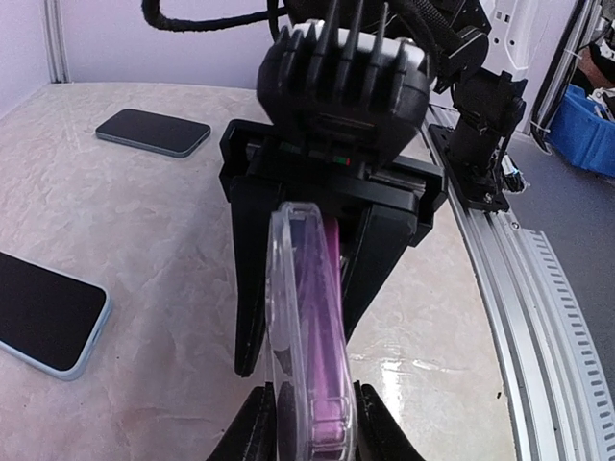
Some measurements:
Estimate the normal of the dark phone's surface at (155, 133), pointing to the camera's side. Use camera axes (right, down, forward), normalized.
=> (0.15, -0.68, -0.72)
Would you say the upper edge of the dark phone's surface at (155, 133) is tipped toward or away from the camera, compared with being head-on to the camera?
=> away from the camera
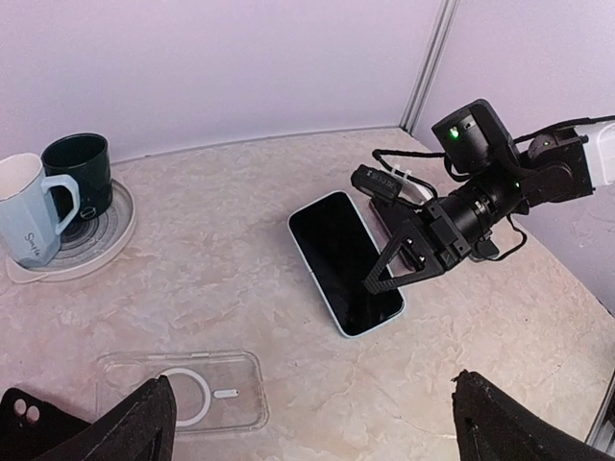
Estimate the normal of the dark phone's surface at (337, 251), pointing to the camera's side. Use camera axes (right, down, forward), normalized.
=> (-0.15, -0.19, -0.97)
